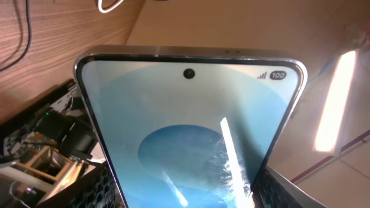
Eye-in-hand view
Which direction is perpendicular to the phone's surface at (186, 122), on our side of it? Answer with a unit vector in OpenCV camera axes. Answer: x=-0.01, y=0.51, z=-0.86
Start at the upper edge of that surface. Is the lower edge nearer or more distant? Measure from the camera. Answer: More distant.
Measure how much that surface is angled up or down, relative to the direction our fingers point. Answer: Down by 5 degrees.
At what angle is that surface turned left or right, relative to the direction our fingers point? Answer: 0 degrees.
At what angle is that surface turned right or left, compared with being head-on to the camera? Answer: 0 degrees.
